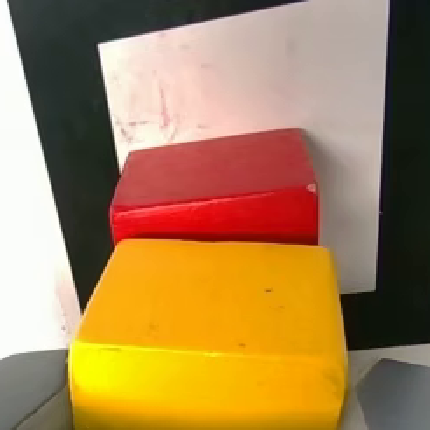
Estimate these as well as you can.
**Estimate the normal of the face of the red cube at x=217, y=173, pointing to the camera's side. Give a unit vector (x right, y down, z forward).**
(-0.10, -0.92, -0.37)

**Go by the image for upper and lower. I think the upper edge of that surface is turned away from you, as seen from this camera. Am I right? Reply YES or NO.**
YES

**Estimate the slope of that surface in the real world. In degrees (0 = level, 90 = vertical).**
90 degrees

